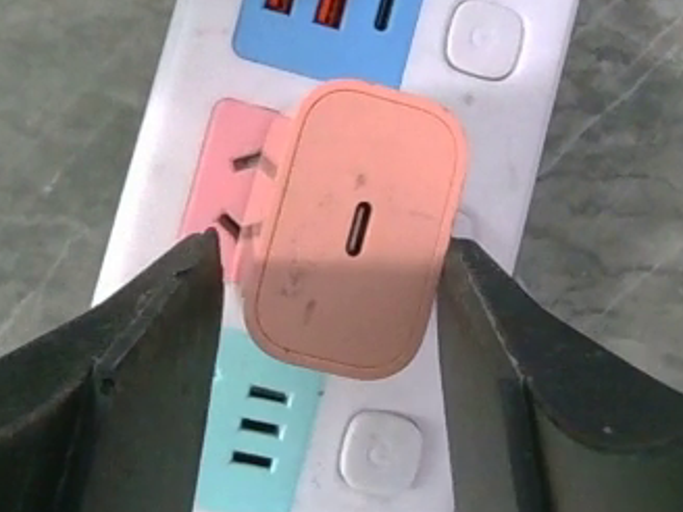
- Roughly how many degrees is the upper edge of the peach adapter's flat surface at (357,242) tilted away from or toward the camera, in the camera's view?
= 9 deg toward
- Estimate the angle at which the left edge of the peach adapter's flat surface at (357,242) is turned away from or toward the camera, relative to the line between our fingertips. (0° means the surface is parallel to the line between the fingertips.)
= 5 deg toward
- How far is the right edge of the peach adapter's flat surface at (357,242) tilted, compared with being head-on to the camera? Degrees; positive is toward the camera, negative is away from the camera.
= -4
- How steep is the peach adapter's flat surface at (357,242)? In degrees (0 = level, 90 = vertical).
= 32 deg
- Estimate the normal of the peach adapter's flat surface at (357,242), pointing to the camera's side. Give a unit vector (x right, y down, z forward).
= (0.06, 0.17, -0.98)
